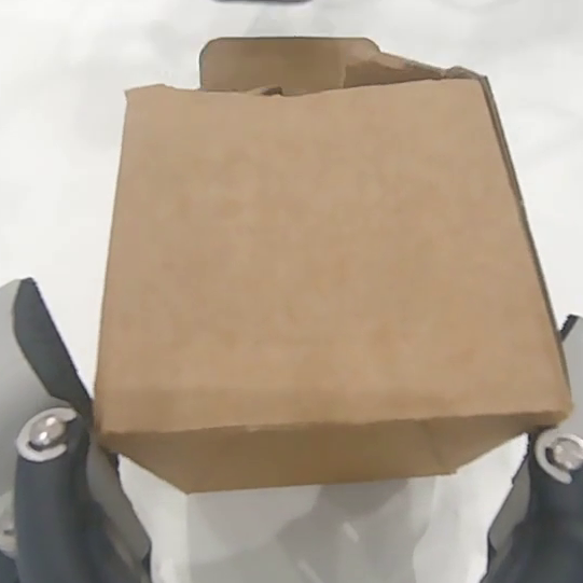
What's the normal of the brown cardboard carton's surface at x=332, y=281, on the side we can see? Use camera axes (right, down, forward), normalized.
(-0.02, -0.48, -0.87)
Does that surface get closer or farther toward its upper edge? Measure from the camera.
farther
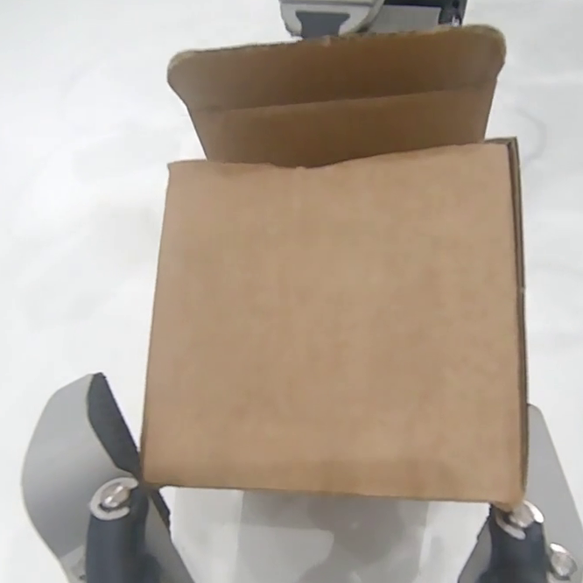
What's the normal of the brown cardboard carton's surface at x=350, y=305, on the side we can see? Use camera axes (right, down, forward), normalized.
(-0.19, -0.37, -0.91)
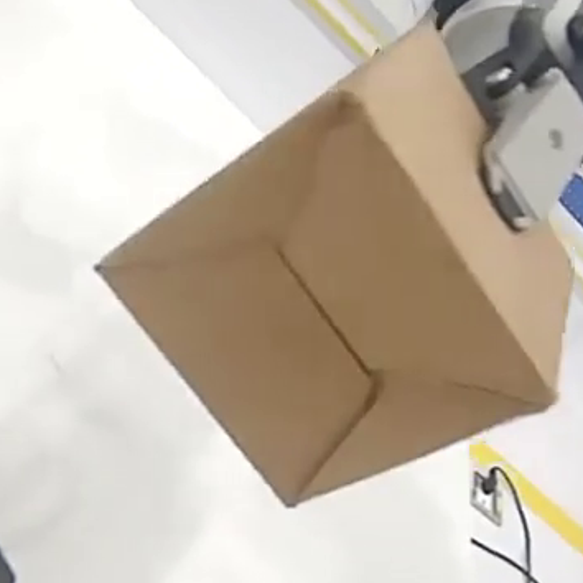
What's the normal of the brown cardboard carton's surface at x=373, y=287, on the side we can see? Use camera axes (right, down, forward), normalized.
(-0.45, 0.51, -0.73)
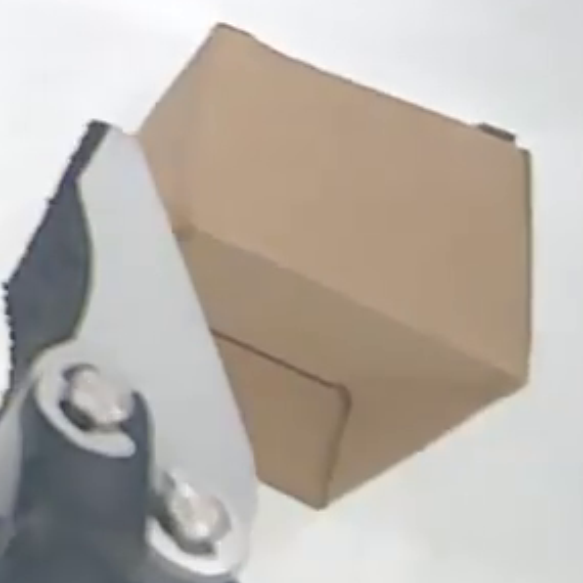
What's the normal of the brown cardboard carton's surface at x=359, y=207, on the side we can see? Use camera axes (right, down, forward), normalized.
(0.49, -0.50, -0.71)
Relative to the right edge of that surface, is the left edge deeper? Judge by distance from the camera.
no
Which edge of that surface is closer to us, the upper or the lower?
lower
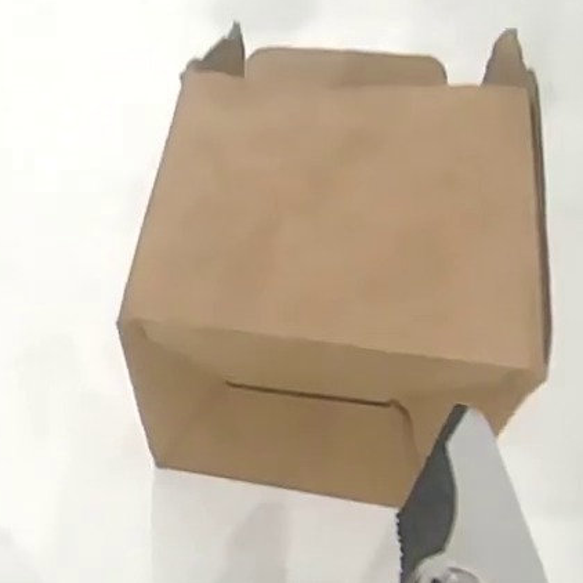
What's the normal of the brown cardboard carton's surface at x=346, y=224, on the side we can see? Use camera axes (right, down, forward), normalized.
(0.02, -0.59, -0.81)
